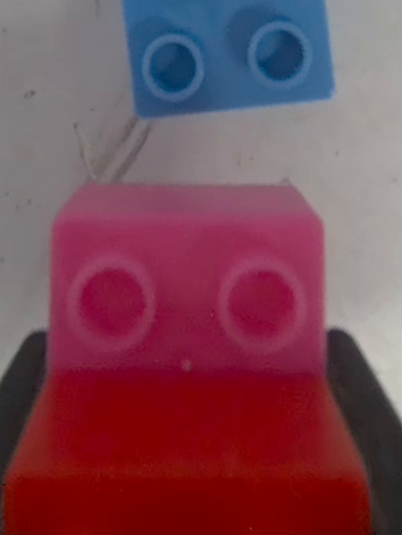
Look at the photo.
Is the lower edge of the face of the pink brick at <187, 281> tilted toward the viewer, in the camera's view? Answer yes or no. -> no
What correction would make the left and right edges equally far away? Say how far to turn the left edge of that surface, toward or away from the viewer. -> turn it 2 deg away from the viewer
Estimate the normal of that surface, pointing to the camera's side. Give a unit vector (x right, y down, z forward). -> (0.06, 0.27, -0.96)
